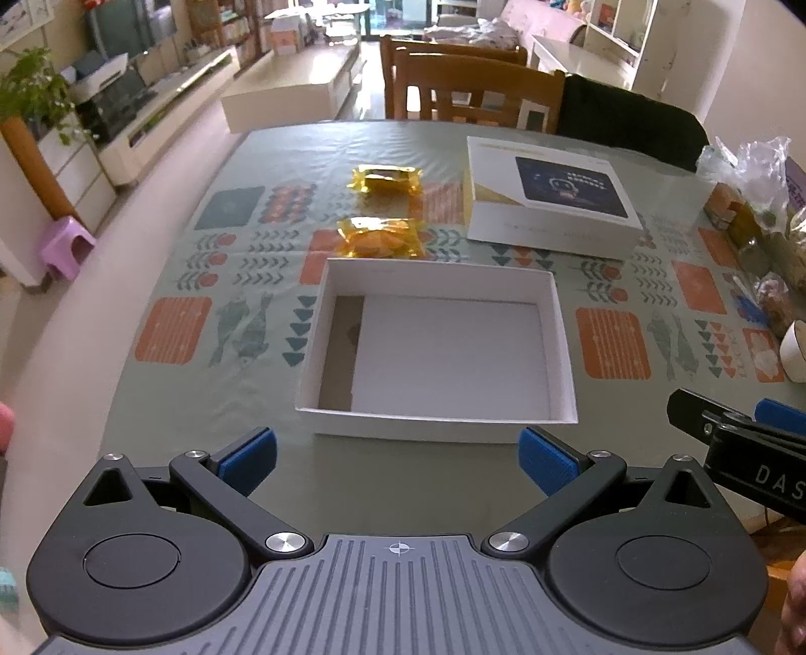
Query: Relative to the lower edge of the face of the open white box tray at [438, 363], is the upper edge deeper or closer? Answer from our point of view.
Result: deeper
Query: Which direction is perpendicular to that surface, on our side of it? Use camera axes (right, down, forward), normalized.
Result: x=0.00, y=-0.52, z=-0.86
